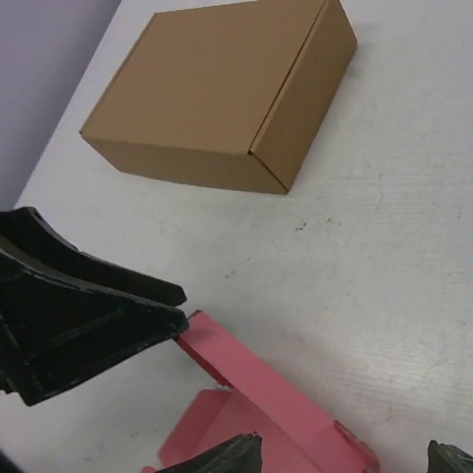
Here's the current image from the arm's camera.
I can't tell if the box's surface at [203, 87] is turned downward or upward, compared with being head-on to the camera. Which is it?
upward
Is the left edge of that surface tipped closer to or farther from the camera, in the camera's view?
farther from the camera
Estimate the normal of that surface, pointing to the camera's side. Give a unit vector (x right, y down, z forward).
x=-0.57, y=-0.42, z=-0.71
